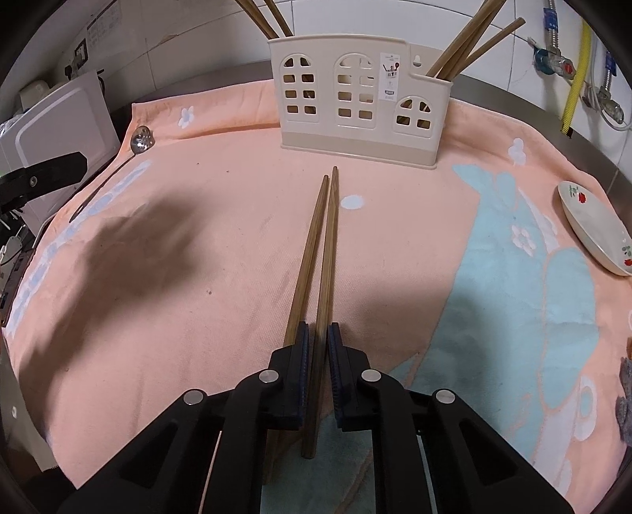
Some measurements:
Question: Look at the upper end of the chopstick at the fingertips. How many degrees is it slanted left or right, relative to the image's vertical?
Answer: 6 degrees right

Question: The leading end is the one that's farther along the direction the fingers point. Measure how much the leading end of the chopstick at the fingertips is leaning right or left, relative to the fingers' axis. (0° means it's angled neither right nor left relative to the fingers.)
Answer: 7 degrees right

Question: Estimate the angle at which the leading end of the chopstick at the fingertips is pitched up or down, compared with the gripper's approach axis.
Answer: 37 degrees up

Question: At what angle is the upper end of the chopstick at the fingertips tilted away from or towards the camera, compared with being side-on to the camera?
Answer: 42 degrees away

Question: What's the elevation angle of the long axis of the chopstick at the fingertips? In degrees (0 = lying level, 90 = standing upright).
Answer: 1 degree

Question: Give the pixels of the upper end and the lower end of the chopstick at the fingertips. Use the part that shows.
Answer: (336, 166) and (307, 458)

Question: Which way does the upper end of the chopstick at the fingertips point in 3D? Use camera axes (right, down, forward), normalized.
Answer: (0.10, -0.75, 0.65)

